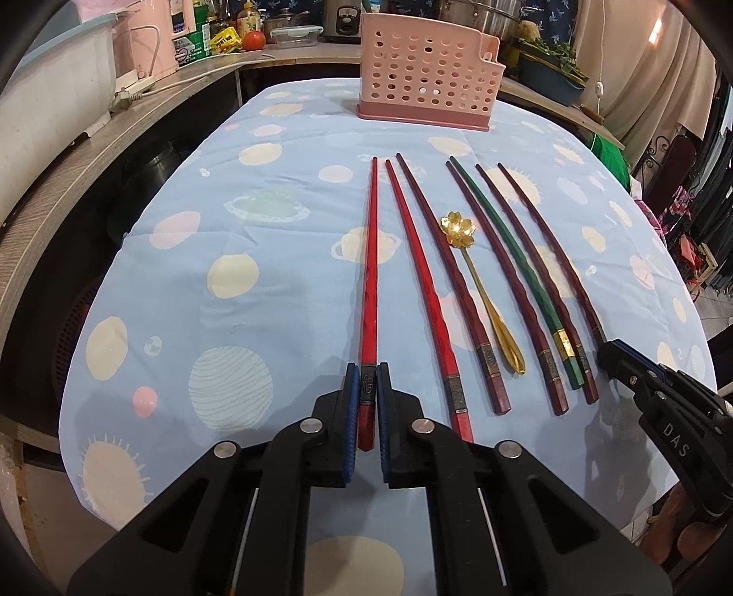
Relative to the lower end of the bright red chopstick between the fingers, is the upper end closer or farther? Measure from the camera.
Farther.

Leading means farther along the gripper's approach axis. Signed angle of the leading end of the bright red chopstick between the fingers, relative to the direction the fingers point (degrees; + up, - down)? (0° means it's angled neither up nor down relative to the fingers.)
39

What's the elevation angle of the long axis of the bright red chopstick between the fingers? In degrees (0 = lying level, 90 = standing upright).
3 degrees.

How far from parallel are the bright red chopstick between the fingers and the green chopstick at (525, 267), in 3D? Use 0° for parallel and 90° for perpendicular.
13 degrees.

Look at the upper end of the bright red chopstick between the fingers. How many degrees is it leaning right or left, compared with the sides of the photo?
2 degrees right.

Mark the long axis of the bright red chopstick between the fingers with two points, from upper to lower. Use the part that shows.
(374, 157) and (365, 450)

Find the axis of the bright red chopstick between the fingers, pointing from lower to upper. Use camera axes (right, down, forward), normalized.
(0.03, -0.81, 0.58)

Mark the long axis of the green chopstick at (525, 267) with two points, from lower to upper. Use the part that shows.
(579, 388) and (450, 156)

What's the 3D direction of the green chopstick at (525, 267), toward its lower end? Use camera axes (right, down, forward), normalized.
(0.18, 0.83, -0.53)

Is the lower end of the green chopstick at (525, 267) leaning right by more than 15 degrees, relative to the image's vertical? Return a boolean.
True

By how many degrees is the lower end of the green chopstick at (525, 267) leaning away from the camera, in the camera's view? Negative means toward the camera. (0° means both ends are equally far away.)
-32

